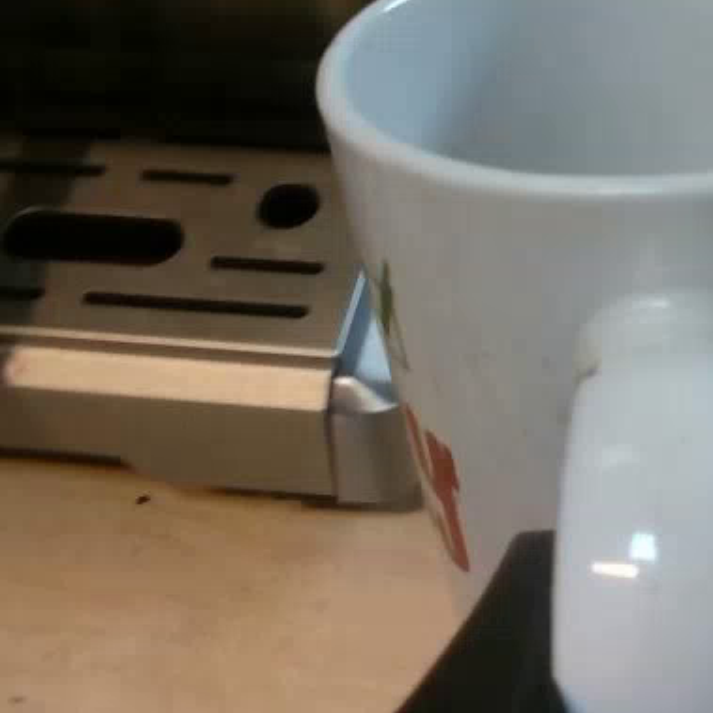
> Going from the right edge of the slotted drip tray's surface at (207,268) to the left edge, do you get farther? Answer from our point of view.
Yes
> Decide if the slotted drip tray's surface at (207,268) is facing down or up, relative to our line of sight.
Up
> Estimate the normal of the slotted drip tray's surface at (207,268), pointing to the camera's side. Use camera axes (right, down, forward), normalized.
(-0.21, -0.55, -0.81)
